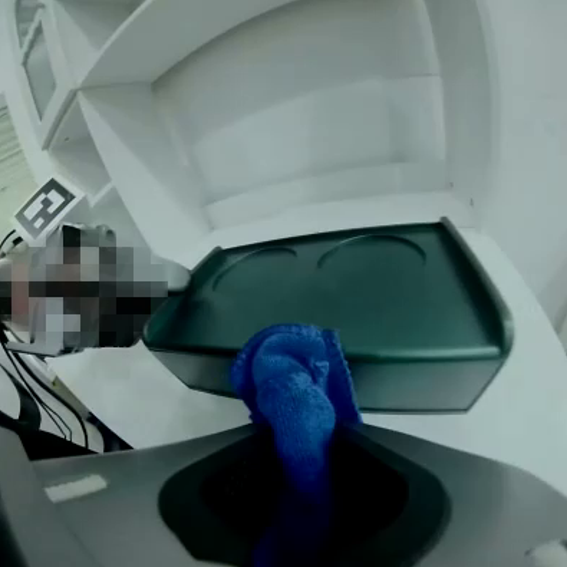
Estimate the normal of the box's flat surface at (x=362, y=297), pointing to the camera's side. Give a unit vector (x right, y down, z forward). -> [-0.32, -0.79, -0.52]
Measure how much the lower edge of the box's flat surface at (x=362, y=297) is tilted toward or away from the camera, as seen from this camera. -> Toward by 49°.
